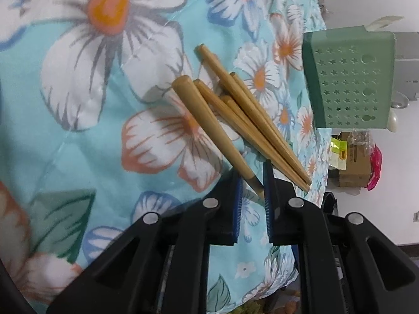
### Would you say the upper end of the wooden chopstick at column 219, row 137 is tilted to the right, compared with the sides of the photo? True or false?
False.

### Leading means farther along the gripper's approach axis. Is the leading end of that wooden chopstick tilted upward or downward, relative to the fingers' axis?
Down.

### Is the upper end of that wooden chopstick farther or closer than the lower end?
Closer.

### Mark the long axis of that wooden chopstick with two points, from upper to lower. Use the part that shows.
column 177, row 77 and column 263, row 194

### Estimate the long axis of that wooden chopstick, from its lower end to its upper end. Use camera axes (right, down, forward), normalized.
[-0.47, -0.51, -0.72]

